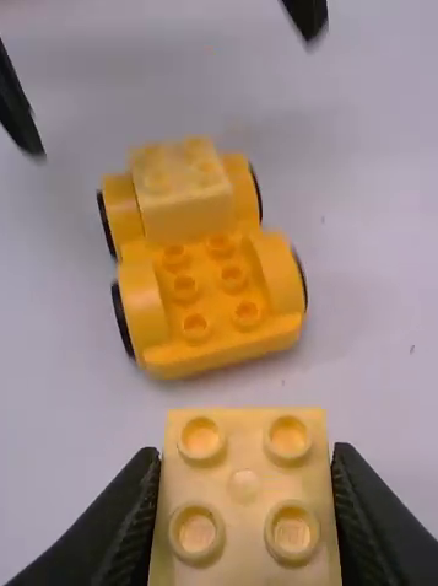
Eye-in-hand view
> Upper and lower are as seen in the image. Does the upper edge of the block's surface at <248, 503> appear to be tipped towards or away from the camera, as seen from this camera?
away from the camera
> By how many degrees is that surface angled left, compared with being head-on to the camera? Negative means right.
0
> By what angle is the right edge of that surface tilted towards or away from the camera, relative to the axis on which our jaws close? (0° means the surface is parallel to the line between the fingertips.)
0°
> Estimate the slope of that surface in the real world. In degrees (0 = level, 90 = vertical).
4°
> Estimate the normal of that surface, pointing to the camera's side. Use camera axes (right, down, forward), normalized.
x=-0.06, y=-0.59, z=-0.81
